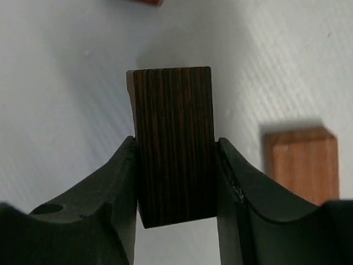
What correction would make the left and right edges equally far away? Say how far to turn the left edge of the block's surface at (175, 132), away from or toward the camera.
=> turn it 9° away from the camera
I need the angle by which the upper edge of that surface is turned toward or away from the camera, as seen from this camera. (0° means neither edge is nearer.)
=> 8° toward
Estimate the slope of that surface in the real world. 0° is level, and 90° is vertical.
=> 17°
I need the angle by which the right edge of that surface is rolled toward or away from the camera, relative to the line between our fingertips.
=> 9° away
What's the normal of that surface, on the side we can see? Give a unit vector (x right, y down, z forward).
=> x=0.15, y=0.14, z=-0.98
